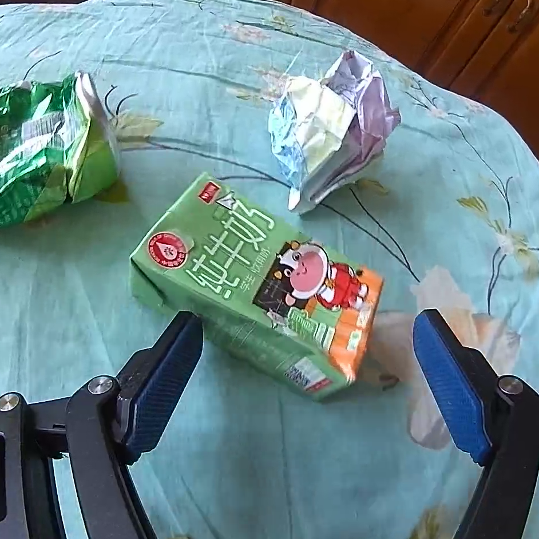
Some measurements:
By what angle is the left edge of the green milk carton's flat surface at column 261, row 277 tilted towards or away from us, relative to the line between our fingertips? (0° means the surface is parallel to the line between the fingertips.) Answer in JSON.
{"direction": "towards", "degrees": 19}
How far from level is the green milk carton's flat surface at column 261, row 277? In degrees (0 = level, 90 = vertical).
1 degree
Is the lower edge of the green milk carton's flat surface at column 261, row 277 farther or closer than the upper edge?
closer
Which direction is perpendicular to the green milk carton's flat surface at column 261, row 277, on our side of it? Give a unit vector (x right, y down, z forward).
x=0.26, y=-0.43, z=-0.87
